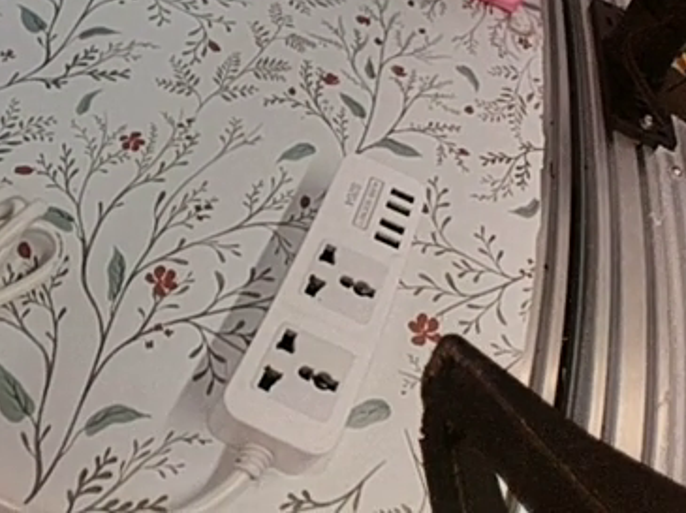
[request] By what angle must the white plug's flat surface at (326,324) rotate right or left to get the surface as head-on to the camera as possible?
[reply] Turn it left by 19°
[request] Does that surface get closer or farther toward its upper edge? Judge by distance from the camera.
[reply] Farther
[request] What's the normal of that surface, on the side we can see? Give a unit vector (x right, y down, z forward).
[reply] (0.30, -0.53, -0.79)
